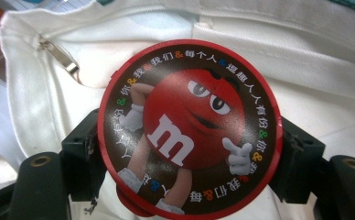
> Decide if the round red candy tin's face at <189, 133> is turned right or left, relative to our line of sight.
Right
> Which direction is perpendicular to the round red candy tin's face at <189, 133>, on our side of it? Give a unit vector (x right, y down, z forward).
(0.08, -0.24, -0.97)
